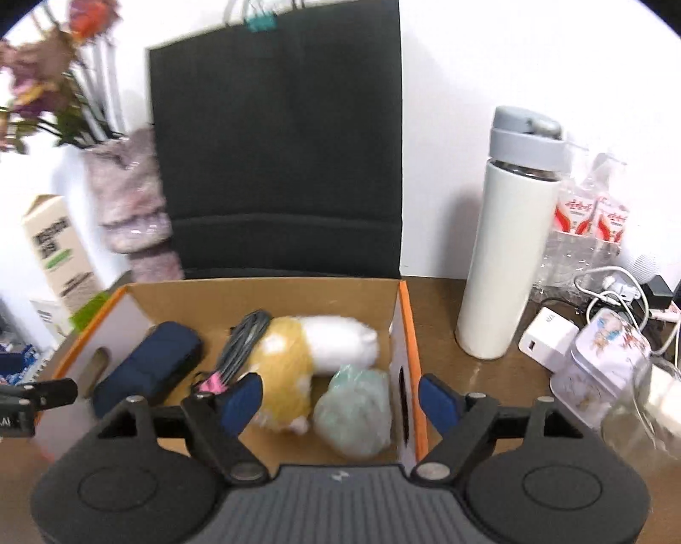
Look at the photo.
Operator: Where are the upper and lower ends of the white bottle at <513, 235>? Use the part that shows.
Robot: <534, 111> and <475, 358>
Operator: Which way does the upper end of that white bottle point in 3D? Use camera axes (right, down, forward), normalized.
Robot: x=-0.03, y=-0.84, z=-0.54
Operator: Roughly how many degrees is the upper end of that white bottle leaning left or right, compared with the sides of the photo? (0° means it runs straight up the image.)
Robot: Right by 14 degrees.
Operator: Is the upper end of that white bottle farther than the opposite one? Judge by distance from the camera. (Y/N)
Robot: N
